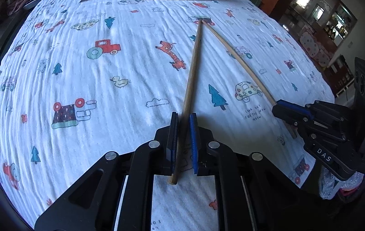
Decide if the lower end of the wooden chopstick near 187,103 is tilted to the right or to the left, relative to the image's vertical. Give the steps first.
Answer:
Ends: lower 173,184; upper 200,20
Result: Left
